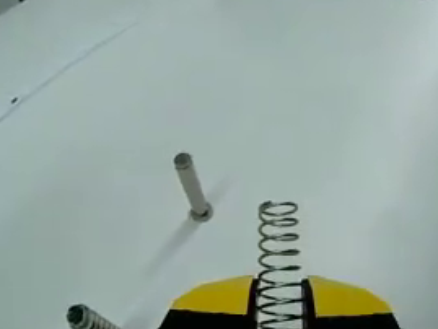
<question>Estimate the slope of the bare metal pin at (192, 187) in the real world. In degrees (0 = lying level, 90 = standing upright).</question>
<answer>89°</answer>
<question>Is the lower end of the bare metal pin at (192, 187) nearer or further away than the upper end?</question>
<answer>further away</answer>
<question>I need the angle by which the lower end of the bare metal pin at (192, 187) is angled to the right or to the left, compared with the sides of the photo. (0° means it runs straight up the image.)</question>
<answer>20° right</answer>
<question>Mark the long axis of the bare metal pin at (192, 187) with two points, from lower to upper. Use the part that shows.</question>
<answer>(204, 221) and (180, 153)</answer>
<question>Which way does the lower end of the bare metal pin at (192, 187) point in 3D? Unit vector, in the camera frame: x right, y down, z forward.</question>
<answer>(0.16, 0.67, 0.72)</answer>
